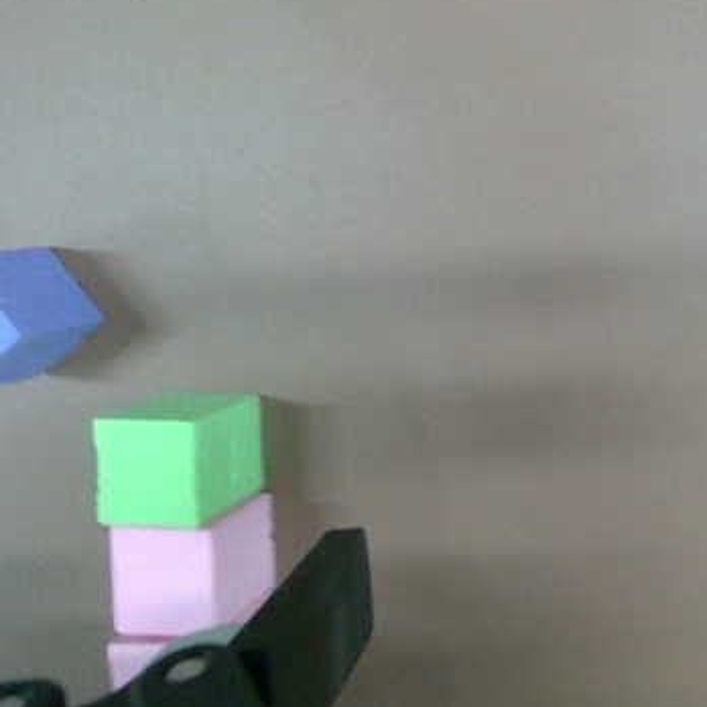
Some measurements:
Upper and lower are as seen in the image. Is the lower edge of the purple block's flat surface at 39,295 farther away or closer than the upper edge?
closer
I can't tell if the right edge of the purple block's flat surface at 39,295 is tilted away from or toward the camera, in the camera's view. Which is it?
away
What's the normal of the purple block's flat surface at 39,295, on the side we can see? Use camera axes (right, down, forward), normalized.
(0.69, -0.56, -0.47)
